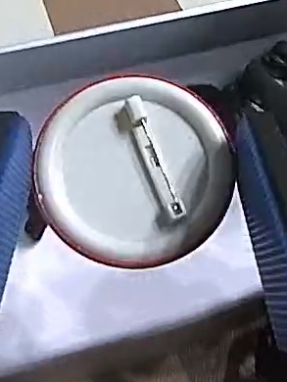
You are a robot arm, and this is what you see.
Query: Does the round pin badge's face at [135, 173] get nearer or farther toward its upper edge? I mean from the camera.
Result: farther
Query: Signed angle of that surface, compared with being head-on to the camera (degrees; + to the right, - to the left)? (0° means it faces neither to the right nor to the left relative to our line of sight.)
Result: 1
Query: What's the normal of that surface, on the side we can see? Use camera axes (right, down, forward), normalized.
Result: x=0.03, y=-0.20, z=-0.98
